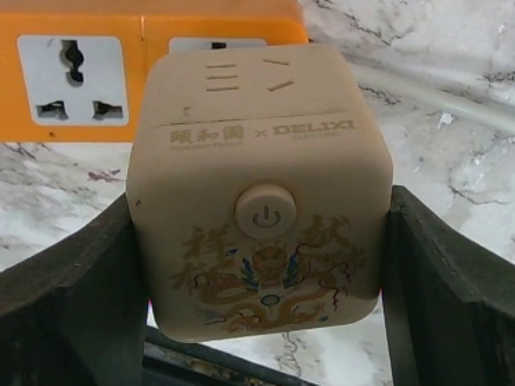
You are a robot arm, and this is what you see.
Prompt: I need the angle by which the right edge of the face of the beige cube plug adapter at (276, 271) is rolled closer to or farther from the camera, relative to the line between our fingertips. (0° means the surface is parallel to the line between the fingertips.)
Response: 8° farther

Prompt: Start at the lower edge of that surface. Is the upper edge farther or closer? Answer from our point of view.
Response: closer

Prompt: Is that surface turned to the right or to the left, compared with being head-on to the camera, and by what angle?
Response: 7° right

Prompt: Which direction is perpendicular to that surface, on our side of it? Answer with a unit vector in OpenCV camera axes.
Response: [0.06, 0.56, -0.83]

